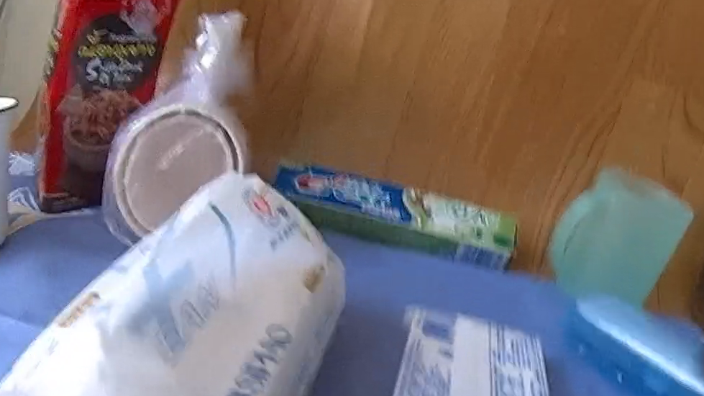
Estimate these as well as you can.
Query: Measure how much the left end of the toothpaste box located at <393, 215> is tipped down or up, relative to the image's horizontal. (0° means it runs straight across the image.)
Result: Up by 15 deg
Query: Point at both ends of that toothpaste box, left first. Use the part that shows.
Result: <273, 185> and <514, 249>
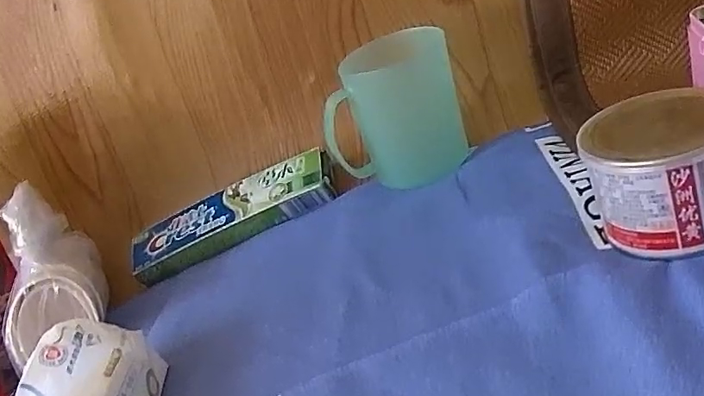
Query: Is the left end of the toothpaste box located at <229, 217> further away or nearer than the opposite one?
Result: Further away
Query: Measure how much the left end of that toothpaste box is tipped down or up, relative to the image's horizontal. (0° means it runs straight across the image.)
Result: Down by 27 deg
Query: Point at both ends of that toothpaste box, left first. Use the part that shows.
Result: <132, 271> and <330, 168>
